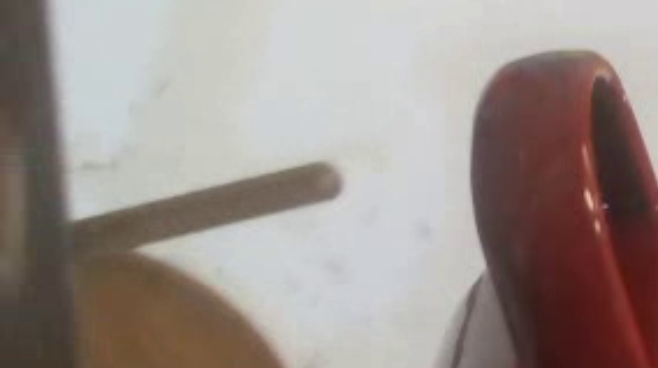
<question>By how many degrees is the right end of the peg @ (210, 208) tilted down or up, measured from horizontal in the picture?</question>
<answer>14 degrees up.</answer>
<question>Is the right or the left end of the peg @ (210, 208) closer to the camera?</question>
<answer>The right end.</answer>
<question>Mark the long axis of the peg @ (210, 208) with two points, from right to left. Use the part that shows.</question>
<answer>(341, 176) and (71, 243)</answer>
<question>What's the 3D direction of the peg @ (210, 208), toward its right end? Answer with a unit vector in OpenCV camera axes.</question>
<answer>x=0.92, y=-0.26, z=-0.29</answer>
